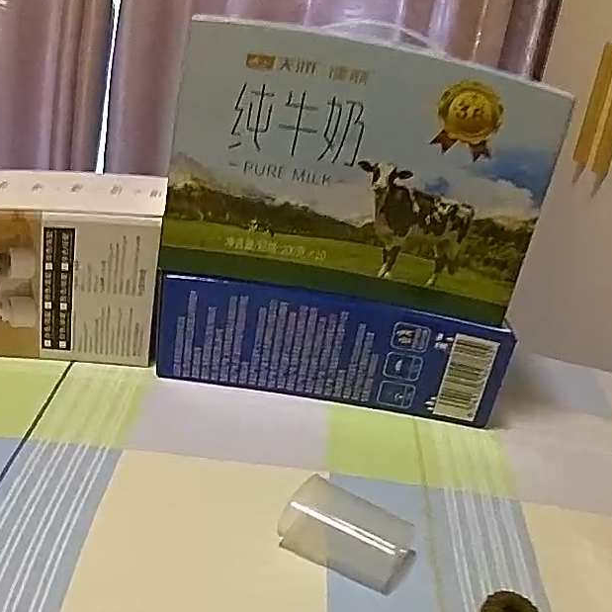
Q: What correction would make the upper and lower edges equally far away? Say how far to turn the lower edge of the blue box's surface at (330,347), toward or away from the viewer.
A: Turn it 24 degrees toward the viewer.
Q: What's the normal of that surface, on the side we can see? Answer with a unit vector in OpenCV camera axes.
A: x=0.02, y=0.36, z=-0.93
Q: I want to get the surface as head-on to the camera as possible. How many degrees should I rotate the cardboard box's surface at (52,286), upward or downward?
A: Turn it 21 degrees up.
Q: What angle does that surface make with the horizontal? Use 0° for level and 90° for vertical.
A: 89 degrees.
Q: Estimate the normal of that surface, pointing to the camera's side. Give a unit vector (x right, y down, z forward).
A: x=0.08, y=0.38, z=-0.92
